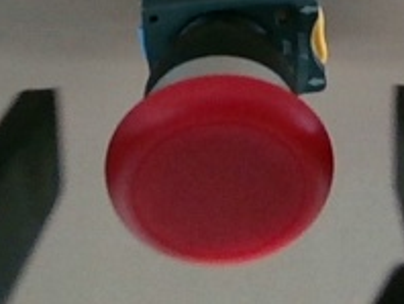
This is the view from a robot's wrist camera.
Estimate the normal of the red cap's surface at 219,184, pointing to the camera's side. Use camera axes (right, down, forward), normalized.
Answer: x=-0.03, y=0.67, z=-0.74
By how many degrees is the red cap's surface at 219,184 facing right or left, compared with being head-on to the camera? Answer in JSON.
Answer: {"direction": "left", "degrees": 1}
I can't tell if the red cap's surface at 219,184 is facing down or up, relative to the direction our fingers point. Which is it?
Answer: Down.
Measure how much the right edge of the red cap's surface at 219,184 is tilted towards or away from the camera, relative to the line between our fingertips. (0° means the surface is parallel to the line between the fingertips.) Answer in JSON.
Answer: {"direction": "away", "degrees": 3}
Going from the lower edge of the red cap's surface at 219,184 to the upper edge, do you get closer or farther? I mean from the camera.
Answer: Closer.
